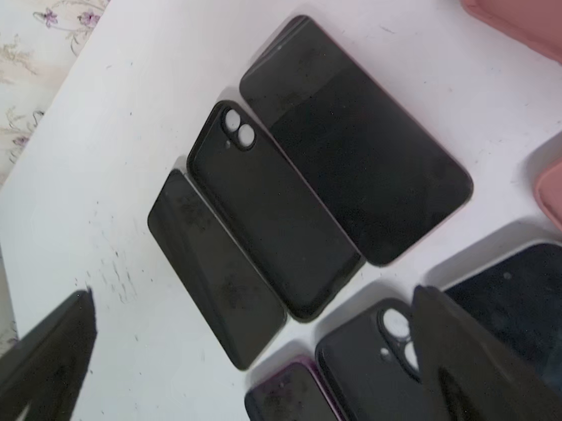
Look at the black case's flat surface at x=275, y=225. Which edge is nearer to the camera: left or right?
The right edge.
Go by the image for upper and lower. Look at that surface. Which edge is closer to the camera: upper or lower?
The upper edge.
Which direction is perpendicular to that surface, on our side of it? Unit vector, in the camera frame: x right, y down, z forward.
x=-0.51, y=0.15, z=-0.85
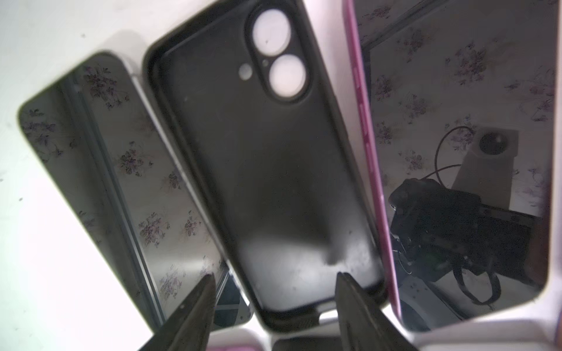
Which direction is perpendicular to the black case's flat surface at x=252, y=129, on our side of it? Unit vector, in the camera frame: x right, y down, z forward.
x=-0.04, y=0.21, z=-0.98
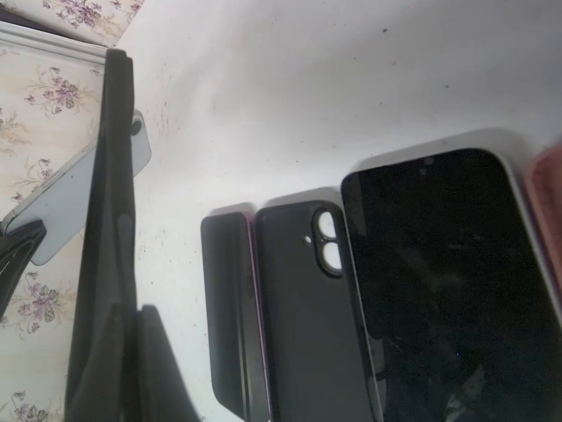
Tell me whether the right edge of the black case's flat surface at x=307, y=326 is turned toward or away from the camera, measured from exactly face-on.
Toward the camera.
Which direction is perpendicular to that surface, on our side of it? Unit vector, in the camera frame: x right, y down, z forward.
x=-0.69, y=-0.03, z=-0.73
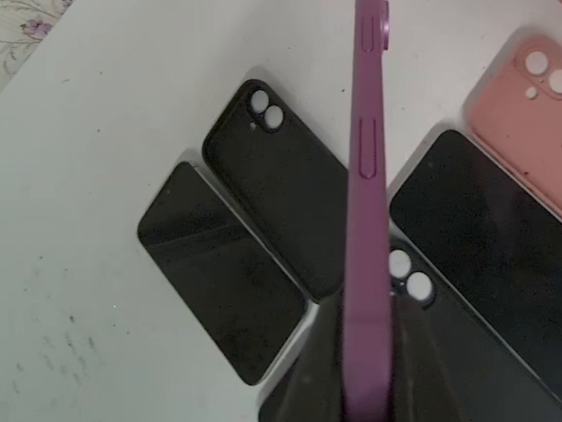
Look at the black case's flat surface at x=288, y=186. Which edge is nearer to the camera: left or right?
The right edge.
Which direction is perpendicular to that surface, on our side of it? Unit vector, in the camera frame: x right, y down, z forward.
x=-0.52, y=0.02, z=-0.86
